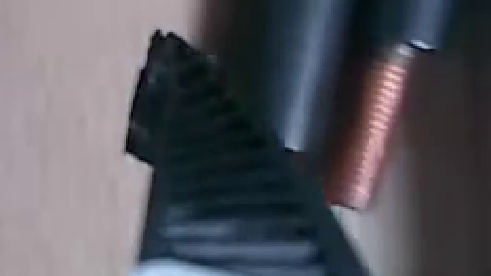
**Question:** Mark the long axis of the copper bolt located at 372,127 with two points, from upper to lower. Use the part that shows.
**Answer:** 396,45 and 347,209

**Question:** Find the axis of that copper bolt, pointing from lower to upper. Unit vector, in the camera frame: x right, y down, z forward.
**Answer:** (0.29, -0.93, -0.22)

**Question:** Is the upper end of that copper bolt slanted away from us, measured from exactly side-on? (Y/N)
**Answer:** N

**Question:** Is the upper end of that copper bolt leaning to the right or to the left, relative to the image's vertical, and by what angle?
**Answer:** Right by 16°.

